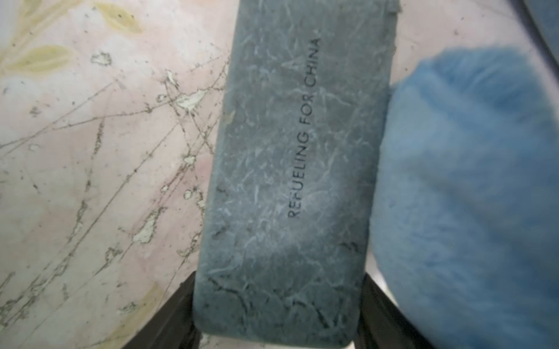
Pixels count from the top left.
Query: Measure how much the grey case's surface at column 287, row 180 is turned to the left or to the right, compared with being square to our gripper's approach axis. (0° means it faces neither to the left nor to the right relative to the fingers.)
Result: to the right by 6°
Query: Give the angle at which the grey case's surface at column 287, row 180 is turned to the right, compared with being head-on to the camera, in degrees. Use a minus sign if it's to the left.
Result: 8
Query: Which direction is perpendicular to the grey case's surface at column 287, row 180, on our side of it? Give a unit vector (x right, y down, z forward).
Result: x=0.10, y=-0.02, z=-0.99
